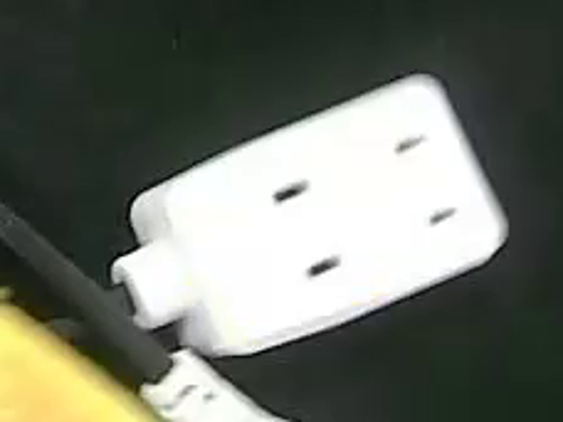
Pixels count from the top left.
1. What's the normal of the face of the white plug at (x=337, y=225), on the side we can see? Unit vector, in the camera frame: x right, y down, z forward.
[0.38, -0.16, -0.91]
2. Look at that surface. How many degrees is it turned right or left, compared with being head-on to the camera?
25 degrees right.
